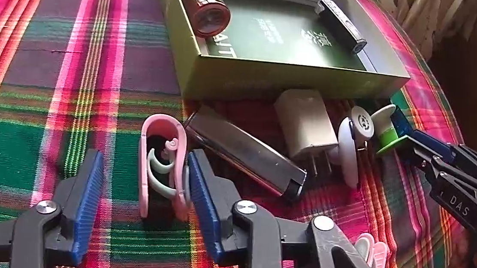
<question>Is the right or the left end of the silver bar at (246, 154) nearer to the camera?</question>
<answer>The left end</answer>
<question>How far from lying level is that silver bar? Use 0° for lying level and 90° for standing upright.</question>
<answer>0°</answer>
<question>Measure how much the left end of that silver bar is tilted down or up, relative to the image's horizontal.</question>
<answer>33° up</answer>
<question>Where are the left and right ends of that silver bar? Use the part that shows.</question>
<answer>(189, 116) and (303, 191)</answer>
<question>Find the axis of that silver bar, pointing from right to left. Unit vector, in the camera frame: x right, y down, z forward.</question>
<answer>x=-0.84, y=-0.54, z=-0.10</answer>
